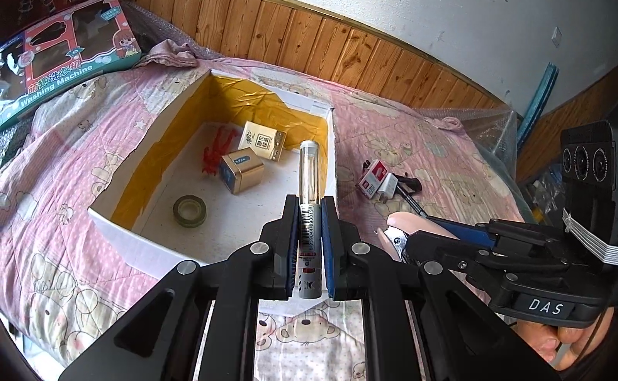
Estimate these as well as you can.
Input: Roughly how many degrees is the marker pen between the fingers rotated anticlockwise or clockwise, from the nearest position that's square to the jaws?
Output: 0°
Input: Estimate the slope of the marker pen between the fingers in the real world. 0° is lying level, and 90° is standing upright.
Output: 26°
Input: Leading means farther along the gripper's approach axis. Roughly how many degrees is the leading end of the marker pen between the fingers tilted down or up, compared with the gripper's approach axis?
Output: up by 51°
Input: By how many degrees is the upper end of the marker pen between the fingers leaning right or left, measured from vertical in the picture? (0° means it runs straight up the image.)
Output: 0°
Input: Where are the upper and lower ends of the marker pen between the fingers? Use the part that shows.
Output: (x=310, y=140) and (x=309, y=298)
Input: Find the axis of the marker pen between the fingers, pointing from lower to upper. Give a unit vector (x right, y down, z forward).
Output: x=0.01, y=-0.98, z=0.21
